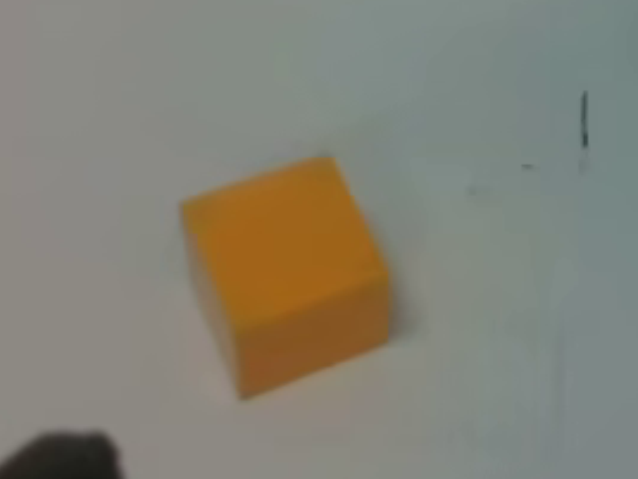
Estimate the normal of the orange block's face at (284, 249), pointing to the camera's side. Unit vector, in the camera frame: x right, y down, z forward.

[0.00, -0.53, -0.85]

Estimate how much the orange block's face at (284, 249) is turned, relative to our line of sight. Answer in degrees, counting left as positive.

2

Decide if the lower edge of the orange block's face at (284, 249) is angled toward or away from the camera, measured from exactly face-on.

toward

